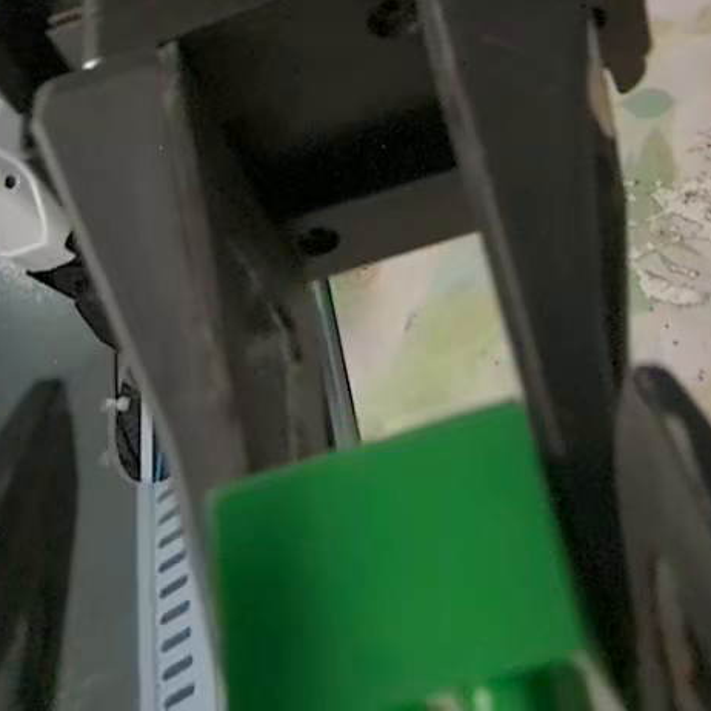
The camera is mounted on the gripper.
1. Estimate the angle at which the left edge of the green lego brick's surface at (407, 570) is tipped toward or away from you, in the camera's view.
Away from me by 7°.
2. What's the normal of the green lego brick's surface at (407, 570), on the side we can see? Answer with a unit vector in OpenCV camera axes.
[-0.17, -0.24, -0.96]
